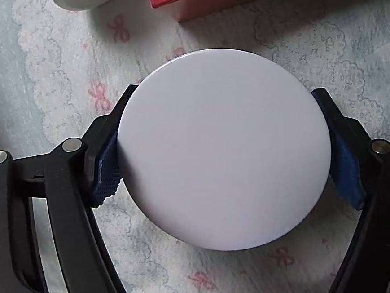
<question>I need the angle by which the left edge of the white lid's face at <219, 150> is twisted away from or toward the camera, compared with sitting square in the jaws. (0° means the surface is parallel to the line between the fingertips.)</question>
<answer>1 degree away from the camera</answer>
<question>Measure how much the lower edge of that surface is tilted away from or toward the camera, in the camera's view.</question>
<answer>1 degree away from the camera</answer>
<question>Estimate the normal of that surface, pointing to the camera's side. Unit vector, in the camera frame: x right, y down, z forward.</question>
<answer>(-0.12, 0.00, -0.99)</answer>
